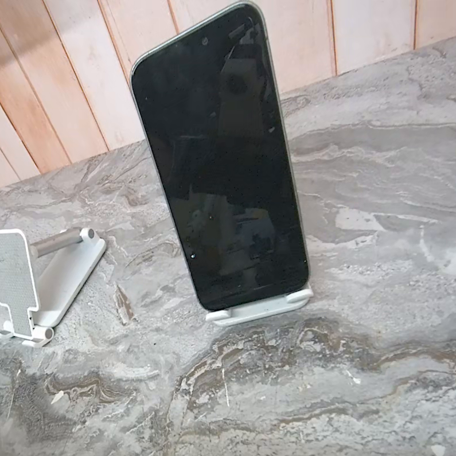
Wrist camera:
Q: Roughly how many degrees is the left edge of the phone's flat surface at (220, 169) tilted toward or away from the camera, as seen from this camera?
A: 2° away
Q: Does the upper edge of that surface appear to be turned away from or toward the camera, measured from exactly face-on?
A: toward
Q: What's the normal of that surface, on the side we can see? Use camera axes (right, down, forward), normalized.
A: (-0.02, 0.28, -0.96)
